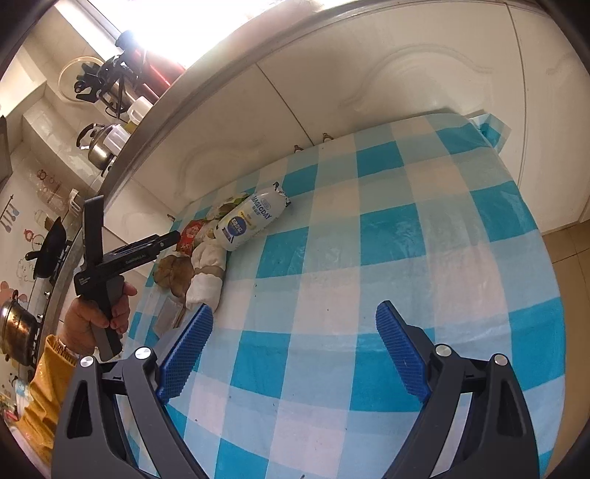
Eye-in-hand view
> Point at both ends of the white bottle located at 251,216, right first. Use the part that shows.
283,190 and 219,244
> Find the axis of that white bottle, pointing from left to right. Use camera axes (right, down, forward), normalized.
x=0.78, y=-0.62, z=-0.09
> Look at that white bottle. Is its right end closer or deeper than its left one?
Closer.
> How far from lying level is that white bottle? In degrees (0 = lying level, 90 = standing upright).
0 deg.
